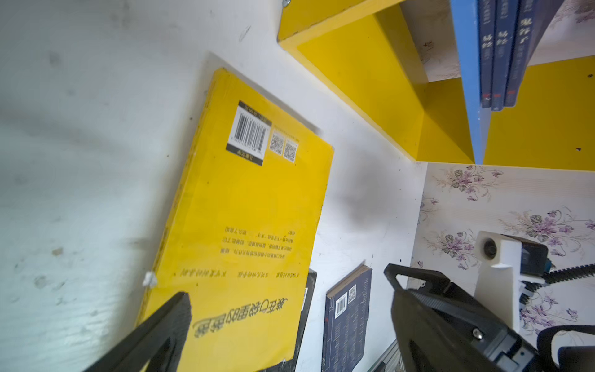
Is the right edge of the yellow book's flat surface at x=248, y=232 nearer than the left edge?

No

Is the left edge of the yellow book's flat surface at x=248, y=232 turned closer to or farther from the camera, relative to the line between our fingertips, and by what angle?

Closer by 42 degrees

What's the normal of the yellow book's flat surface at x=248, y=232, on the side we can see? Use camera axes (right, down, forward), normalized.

x=0.70, y=0.04, z=-0.72

